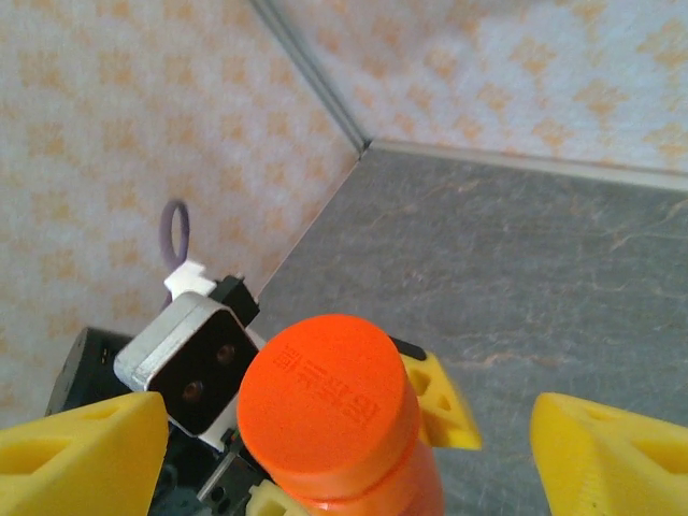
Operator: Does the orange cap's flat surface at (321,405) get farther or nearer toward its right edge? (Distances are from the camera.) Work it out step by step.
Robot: Normal (right, down, forward): (-0.15, -0.69, -0.71)
Result: nearer
